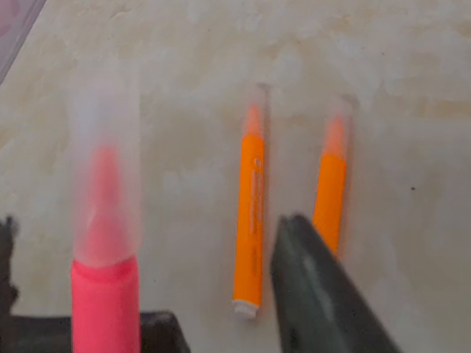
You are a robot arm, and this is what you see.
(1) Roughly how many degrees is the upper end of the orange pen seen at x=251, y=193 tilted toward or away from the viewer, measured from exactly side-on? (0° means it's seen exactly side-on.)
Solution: Away from the viewer by 24 degrees.
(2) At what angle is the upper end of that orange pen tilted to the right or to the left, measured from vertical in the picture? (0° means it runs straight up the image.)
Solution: To the right by 2 degrees.
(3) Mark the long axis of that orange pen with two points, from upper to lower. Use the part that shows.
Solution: x=256, y=83 and x=246, y=318
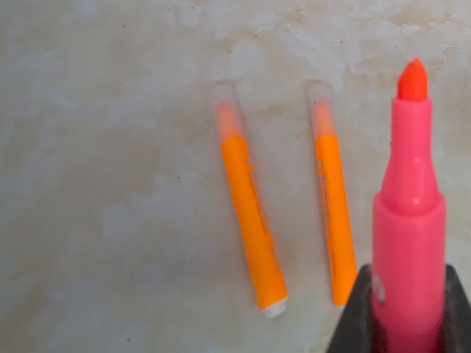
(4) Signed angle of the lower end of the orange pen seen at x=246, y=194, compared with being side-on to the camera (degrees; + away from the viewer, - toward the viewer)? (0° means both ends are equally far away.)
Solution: -14
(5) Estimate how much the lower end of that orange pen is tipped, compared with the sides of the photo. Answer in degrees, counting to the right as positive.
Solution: 13
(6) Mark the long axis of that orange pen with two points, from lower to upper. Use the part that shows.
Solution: x=275, y=316 and x=220, y=83
